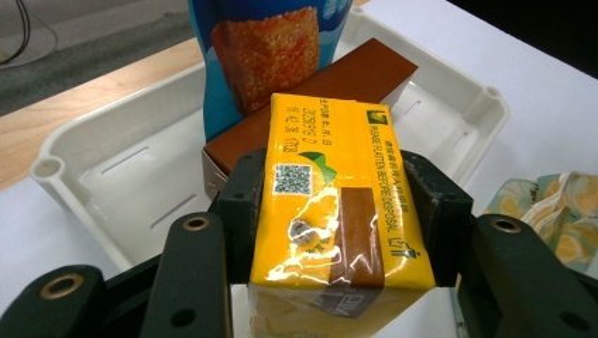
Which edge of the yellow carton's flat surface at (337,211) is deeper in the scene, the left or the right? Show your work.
Normal (right, down, forward): [0.09, -0.61, -0.79]
Result: right
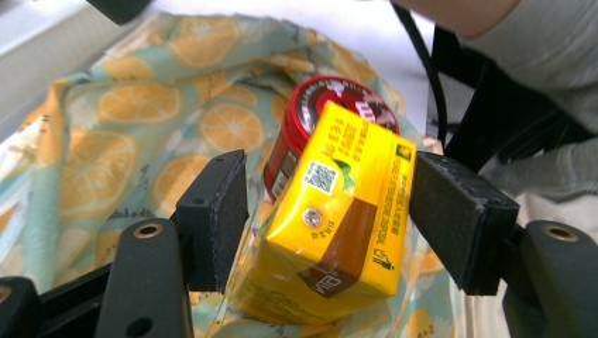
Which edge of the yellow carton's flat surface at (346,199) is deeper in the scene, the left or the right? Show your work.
Normal (right, down, forward): [0.29, -0.52, -0.80]
Result: right
